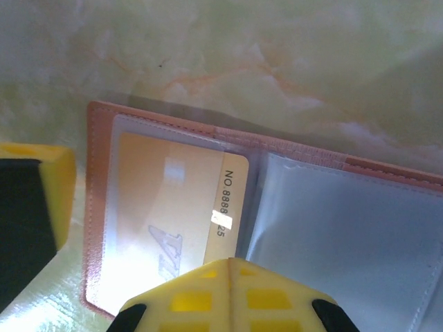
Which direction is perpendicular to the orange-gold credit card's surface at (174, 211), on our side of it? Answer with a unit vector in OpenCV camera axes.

x=-0.37, y=0.17, z=-0.91

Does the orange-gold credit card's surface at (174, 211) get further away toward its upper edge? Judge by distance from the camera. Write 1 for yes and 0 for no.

0

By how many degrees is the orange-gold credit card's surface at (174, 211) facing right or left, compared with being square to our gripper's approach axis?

left by 22 degrees

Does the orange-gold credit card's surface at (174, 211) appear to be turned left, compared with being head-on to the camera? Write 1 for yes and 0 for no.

1

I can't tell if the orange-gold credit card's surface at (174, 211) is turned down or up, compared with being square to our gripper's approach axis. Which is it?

up

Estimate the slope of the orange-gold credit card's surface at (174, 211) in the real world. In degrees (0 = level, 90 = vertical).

1 degree

